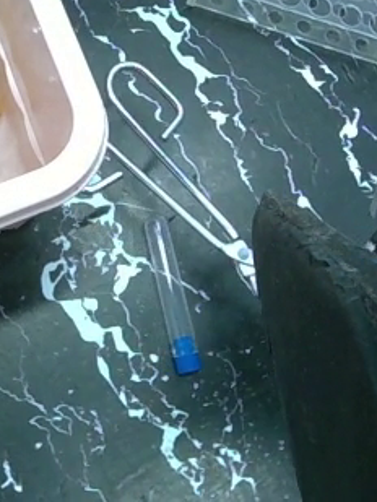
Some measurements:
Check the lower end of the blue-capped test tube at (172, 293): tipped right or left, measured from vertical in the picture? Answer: right
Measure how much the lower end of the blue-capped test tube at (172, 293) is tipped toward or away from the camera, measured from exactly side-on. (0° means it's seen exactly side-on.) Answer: toward the camera by 7°
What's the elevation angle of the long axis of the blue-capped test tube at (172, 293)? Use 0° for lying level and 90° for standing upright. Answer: 3°
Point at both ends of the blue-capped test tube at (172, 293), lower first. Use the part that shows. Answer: (189, 374) and (155, 217)
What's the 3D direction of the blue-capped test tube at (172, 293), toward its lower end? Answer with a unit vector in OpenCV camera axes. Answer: x=0.22, y=0.96, z=-0.17
